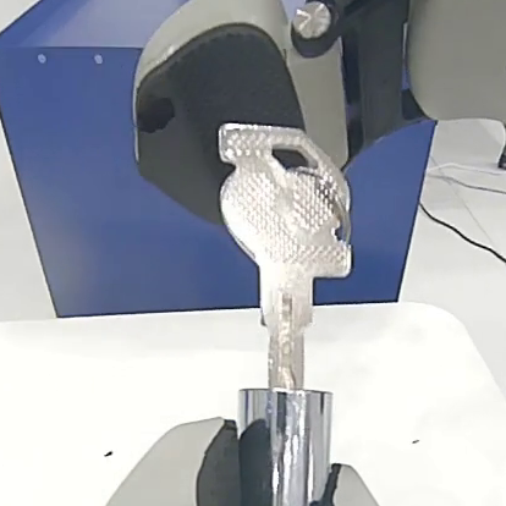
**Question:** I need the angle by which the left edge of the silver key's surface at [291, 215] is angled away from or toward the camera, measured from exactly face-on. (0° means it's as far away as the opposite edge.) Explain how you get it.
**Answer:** Normal (right, down, forward): x=0.03, y=-0.22, z=-0.98
Result: 5 deg toward the camera

